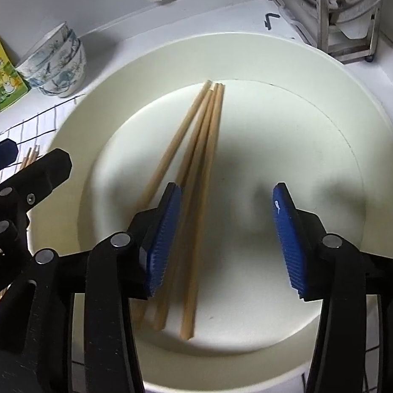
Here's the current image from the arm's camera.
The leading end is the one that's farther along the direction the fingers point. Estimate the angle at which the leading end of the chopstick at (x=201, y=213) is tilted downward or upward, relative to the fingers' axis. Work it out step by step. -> Ends: upper (x=220, y=84); lower (x=184, y=340)
Axis, lower to upper (right, down, forward): (0.15, -0.94, 0.31)
Fingers: (0.10, -0.49, 0.87)
Result: 42° up.
